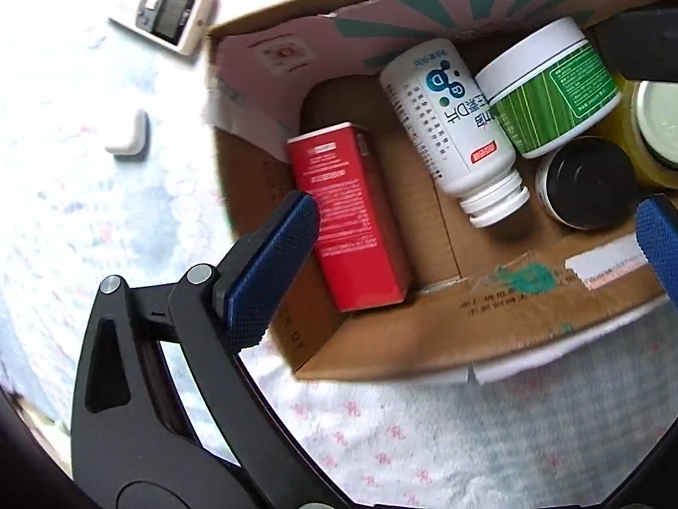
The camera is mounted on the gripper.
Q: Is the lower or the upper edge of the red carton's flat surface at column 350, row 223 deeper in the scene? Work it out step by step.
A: Normal (right, down, forward): x=-0.26, y=0.24, z=-0.93
Result: Lower
